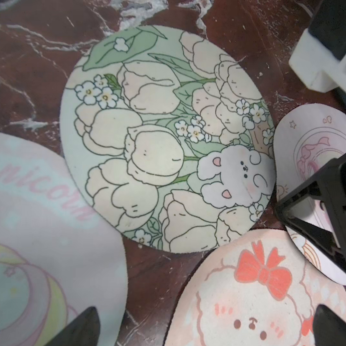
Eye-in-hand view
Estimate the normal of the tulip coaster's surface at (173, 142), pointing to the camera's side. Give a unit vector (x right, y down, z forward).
(0.22, -0.27, -0.94)

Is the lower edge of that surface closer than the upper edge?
Yes

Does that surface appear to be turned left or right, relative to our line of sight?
Right

